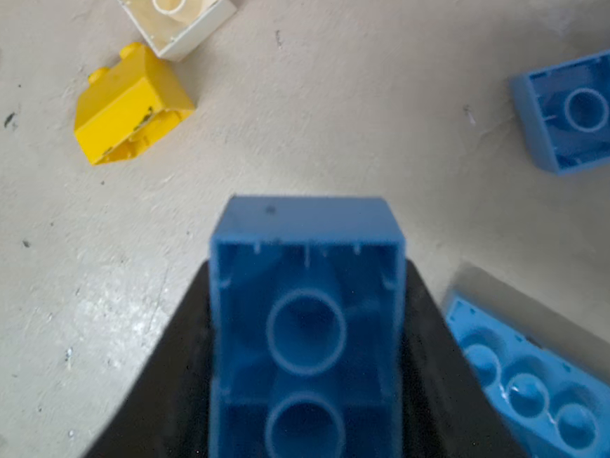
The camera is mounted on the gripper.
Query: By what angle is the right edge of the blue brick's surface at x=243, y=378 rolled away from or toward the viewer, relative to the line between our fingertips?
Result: Toward by 1 degree
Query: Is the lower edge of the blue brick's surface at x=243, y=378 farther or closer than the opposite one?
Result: Farther
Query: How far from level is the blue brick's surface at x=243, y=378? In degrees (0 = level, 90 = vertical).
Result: 9 degrees
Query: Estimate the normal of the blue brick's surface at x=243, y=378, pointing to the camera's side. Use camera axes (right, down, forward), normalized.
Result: x=0.00, y=0.30, z=-0.95
